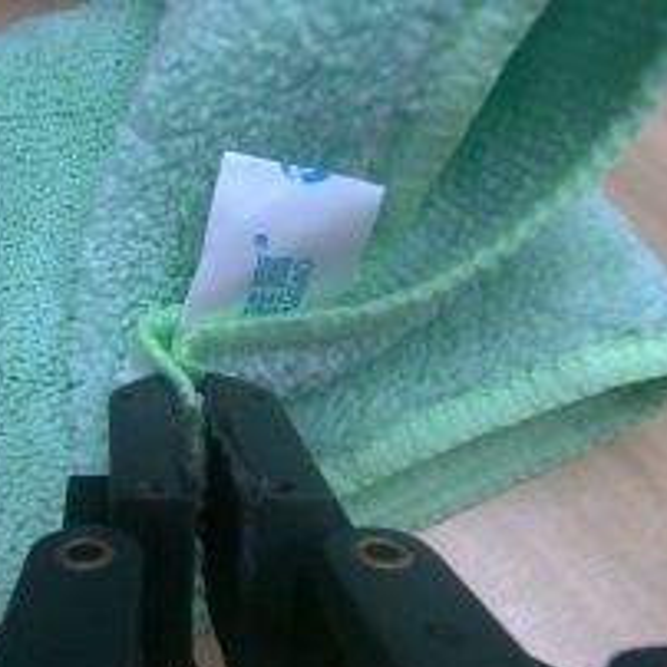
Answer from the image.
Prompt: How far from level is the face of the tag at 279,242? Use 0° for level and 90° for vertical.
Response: 51°

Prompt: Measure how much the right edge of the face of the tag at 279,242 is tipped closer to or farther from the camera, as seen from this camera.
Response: 15° farther

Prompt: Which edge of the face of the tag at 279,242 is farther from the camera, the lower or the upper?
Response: Lower

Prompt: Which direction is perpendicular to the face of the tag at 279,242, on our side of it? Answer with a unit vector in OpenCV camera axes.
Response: [0.32, 0.36, -0.88]

